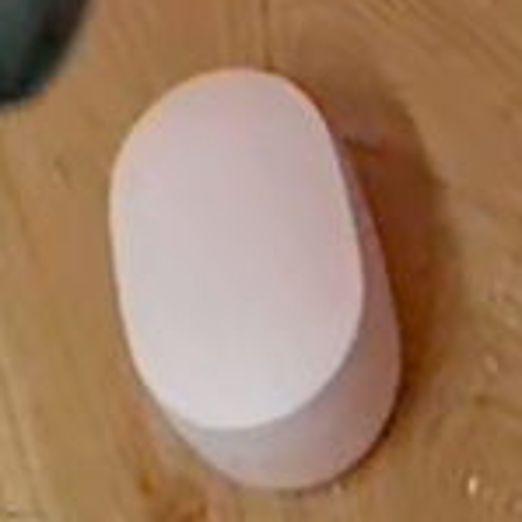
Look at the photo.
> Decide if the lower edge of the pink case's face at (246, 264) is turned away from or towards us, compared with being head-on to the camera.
Towards
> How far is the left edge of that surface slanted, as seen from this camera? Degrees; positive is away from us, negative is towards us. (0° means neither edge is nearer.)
21
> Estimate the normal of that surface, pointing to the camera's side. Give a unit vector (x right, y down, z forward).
[-0.31, -0.47, -0.82]
